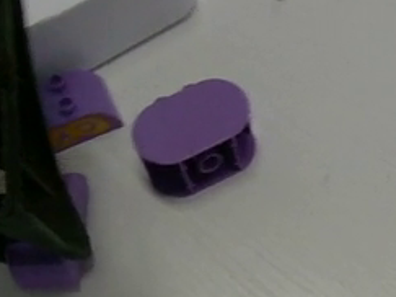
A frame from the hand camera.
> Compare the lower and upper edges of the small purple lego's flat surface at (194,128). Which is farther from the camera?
Upper
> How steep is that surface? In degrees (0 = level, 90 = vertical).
1 degree
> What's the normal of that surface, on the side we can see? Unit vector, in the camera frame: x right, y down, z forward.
x=-0.17, y=-0.57, z=-0.80
